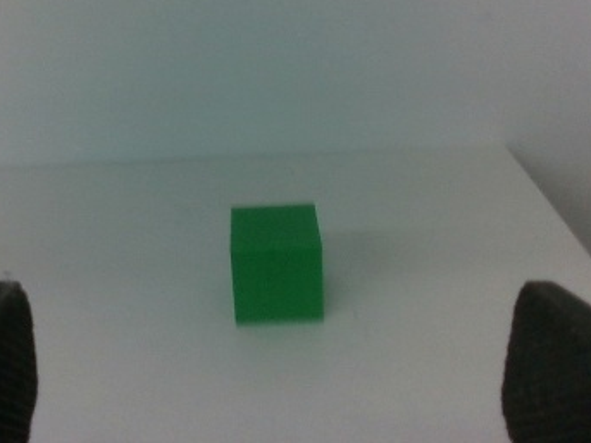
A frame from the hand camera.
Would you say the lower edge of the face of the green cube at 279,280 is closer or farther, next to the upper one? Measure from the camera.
farther
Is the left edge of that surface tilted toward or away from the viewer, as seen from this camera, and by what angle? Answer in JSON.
{"direction": "toward", "degrees": 4}
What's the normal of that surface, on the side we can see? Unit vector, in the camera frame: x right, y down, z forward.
x=0.08, y=0.50, z=-0.86
